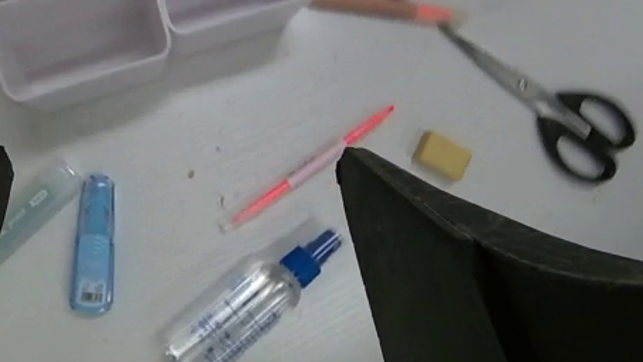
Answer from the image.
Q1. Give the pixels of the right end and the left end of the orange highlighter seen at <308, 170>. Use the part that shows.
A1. <394, 106> and <223, 231>

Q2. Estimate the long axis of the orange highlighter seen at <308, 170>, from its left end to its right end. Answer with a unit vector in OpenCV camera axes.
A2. x=0.78, y=-0.59, z=0.23

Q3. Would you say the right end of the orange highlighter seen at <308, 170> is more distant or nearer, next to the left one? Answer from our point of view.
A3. more distant

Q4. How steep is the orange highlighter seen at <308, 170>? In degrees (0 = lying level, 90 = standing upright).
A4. 1°

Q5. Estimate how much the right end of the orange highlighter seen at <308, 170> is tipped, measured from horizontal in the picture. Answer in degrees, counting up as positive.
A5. 36

